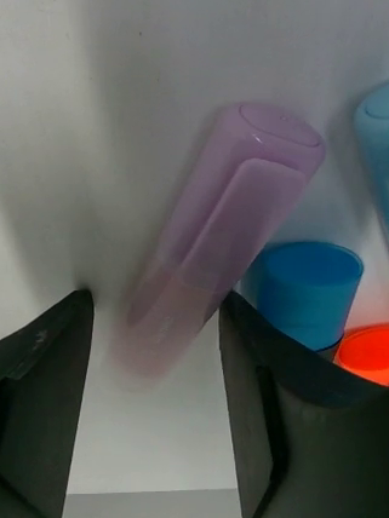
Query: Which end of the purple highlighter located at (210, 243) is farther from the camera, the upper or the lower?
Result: lower
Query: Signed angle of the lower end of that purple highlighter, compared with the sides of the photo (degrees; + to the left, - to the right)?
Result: 31
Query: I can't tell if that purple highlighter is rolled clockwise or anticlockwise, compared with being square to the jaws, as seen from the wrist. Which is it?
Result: clockwise
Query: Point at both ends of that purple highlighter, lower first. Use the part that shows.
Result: (133, 370) and (289, 112)
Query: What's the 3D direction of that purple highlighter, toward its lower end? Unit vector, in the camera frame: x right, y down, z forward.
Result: (-0.39, 0.65, 0.65)
